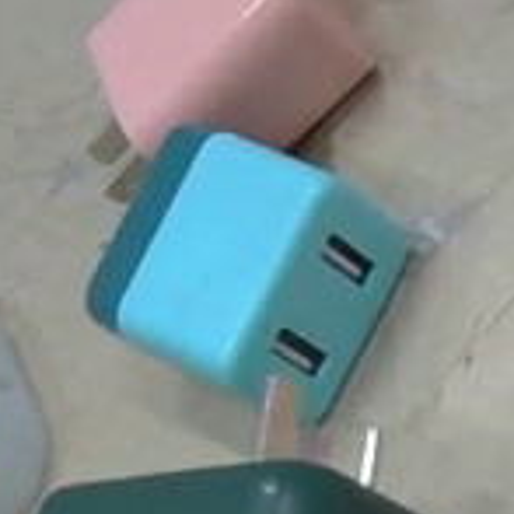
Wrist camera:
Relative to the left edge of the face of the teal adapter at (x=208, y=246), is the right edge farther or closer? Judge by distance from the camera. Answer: Closer.
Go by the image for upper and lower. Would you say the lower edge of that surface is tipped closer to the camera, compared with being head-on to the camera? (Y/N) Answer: Y
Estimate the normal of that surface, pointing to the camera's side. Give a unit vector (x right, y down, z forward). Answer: x=-0.62, y=-0.45, z=-0.64
